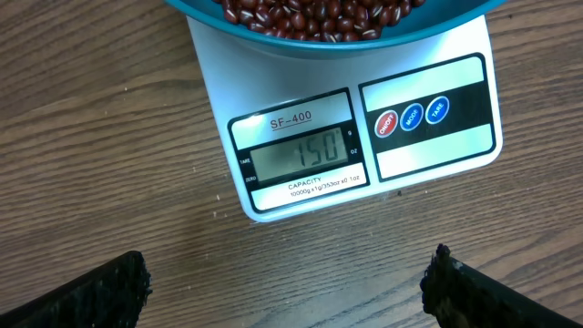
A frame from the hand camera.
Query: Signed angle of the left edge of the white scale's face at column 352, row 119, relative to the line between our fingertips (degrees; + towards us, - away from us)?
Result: 0
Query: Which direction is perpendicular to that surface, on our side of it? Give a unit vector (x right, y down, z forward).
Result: x=0.00, y=0.16, z=-0.99
